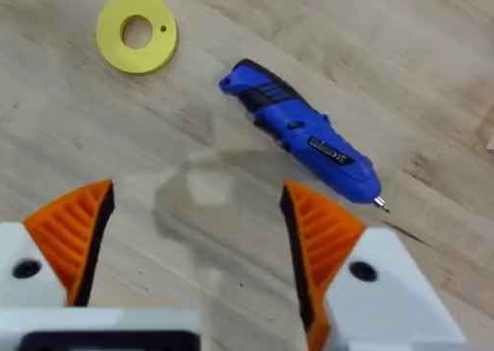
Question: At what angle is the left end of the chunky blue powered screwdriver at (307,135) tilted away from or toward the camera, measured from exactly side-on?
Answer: 4° toward the camera

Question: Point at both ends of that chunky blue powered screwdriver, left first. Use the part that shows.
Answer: (233,66) and (388,211)

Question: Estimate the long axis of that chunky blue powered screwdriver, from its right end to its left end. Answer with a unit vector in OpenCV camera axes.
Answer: (-0.71, -0.70, -0.02)

